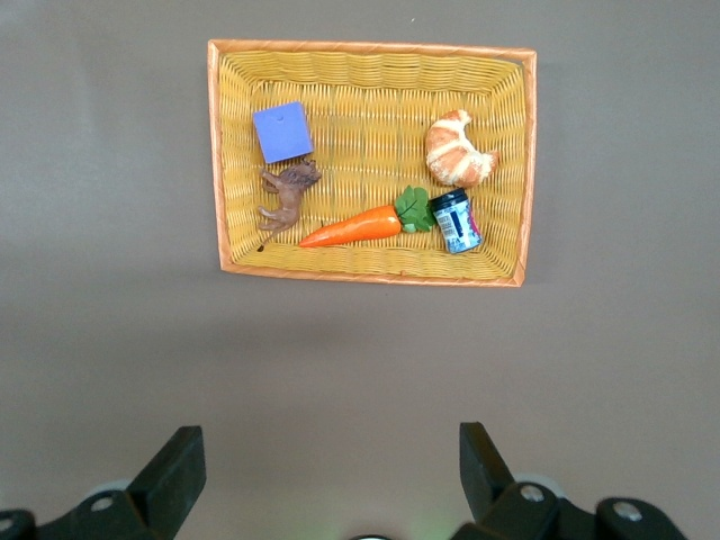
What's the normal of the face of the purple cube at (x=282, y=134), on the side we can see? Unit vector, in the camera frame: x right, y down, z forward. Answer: [0.02, 0.16, -0.99]
